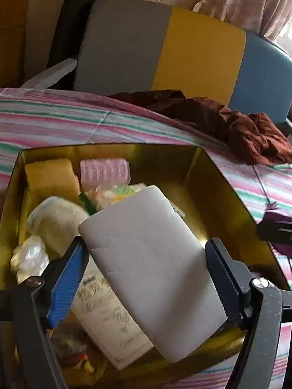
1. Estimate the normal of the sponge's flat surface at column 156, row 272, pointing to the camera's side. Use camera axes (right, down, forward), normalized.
(0.15, -0.42, -0.89)
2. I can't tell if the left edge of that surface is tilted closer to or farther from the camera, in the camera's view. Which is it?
Closer.
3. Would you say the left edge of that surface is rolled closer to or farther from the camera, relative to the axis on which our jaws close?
Closer.
